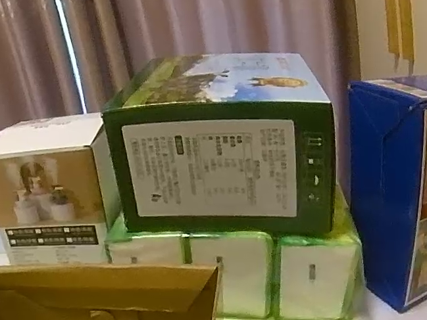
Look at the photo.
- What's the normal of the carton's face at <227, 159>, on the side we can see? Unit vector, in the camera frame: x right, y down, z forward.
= (-0.08, 0.34, -0.94)
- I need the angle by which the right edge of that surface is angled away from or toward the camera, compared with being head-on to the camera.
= 3° toward
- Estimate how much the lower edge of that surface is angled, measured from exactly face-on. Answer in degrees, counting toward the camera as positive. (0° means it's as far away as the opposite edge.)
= -20
